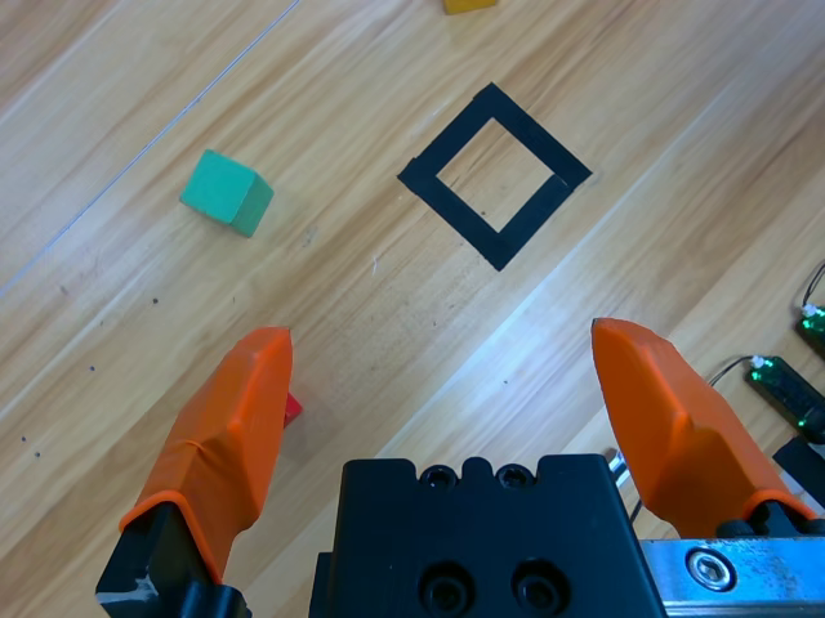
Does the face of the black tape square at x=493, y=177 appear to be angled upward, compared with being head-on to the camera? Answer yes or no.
yes
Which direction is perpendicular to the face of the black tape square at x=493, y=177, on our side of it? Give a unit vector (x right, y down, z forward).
[-0.02, -0.10, -1.00]
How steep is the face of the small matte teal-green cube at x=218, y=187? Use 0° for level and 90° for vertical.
1°
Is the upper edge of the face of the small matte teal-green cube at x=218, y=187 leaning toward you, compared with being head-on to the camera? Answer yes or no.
no
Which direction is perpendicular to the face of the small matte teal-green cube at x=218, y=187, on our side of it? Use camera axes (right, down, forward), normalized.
[-0.02, -0.08, -1.00]
